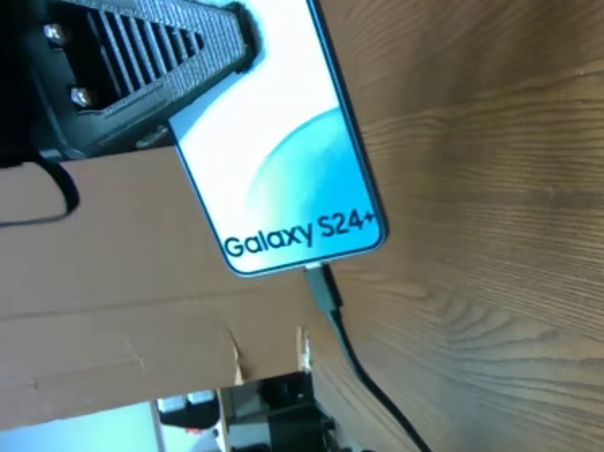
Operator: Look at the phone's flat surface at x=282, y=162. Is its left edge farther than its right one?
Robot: Yes.
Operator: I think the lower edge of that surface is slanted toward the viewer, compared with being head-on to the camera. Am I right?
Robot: No.
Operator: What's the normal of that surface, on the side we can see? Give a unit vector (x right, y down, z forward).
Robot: (-0.45, 0.25, -0.86)
